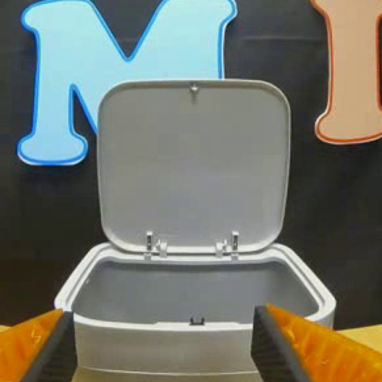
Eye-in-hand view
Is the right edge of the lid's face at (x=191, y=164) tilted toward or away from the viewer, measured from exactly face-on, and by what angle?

Away from the viewer by 3°.

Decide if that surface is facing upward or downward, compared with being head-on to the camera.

Downward.

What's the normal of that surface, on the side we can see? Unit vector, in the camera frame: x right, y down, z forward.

(0.05, 0.34, -0.94)

